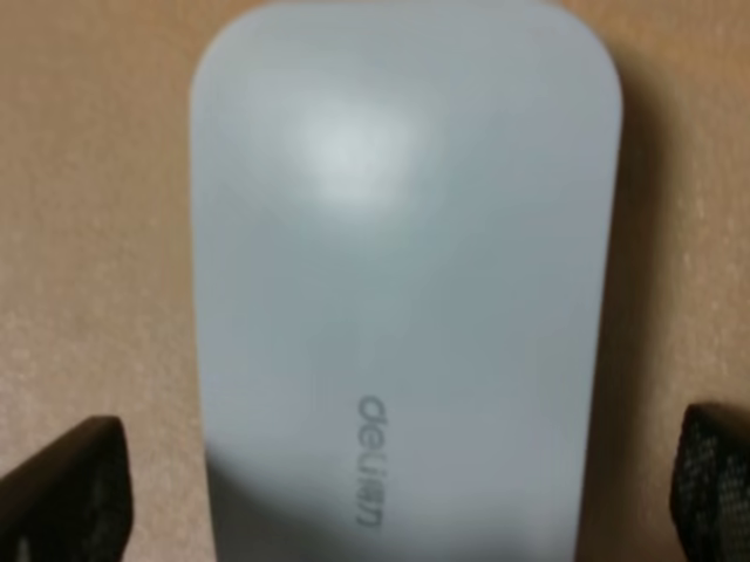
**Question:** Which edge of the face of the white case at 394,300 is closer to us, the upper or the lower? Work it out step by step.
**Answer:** Normal (right, down, forward): (-0.22, 0.25, -0.94)
Result: The upper edge.

